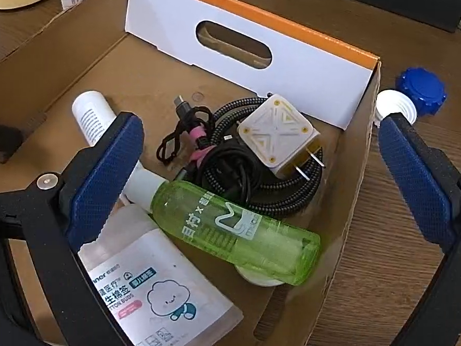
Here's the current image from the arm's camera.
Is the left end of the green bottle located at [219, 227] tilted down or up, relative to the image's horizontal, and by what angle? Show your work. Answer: Ends: left [130, 175]; right [314, 266]
Result: 26° up
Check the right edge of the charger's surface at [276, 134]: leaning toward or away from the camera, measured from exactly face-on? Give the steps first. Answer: Normal (right, down, forward): (-0.36, -0.19, -0.91)
Result: Toward
